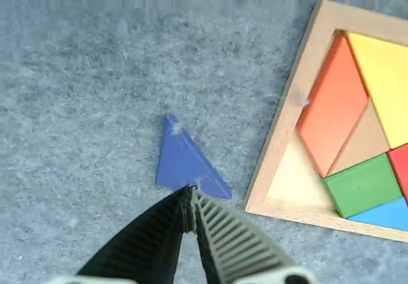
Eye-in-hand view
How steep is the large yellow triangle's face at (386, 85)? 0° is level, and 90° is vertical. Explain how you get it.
Normal (right, down, forward): (-0.05, 0.44, -0.89)
Up: (-0.04, 0.46, -0.89)
Result: 1°.
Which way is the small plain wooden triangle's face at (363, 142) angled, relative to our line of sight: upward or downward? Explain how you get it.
Normal (right, down, forward): (-0.05, 0.46, -0.89)
Result: Downward.
